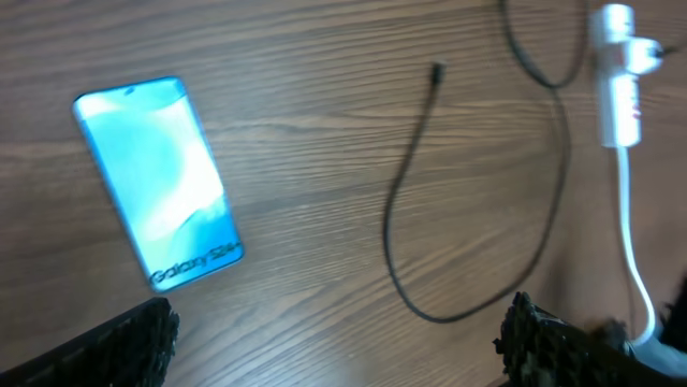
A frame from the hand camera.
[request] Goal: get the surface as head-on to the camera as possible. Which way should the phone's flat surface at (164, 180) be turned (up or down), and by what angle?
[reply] 0°.
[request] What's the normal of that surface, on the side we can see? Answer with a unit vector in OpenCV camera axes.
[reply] x=0.43, y=0.04, z=-0.90
